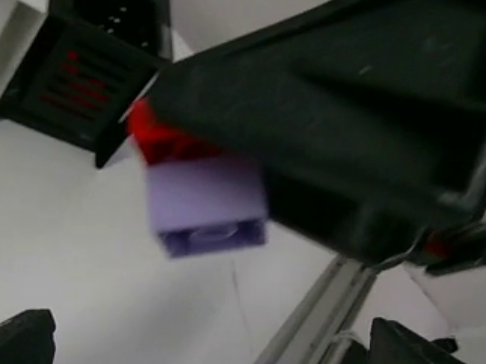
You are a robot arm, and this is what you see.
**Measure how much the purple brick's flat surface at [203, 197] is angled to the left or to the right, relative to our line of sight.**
4 degrees to the left

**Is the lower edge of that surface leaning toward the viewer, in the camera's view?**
Yes

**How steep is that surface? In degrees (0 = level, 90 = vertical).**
47 degrees

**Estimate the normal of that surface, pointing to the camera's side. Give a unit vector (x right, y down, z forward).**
[0.00, -0.29, -0.96]

